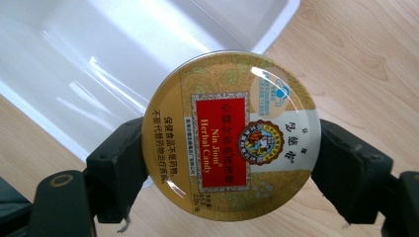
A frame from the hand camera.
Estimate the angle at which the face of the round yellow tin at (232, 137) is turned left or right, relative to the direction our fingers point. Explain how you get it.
Normal (right, down, forward): x=-0.01, y=0.21, z=-0.98
Fingers: x=-0.01, y=-0.31, z=0.95
Result: 1 degree left
